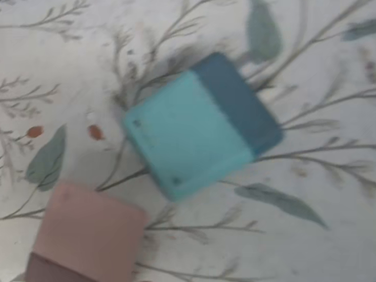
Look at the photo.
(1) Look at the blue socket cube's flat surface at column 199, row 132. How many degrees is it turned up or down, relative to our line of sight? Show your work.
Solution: Normal (right, down, forward): x=0.12, y=-0.14, z=-0.98
Result: 9° up
